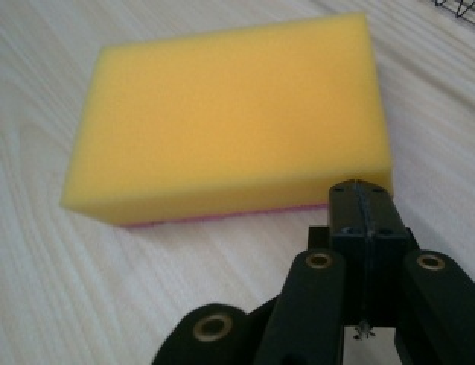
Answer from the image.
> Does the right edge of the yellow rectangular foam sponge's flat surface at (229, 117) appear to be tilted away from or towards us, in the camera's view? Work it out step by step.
Normal (right, down, forward): [-0.32, -0.38, -0.87]
Result: towards us
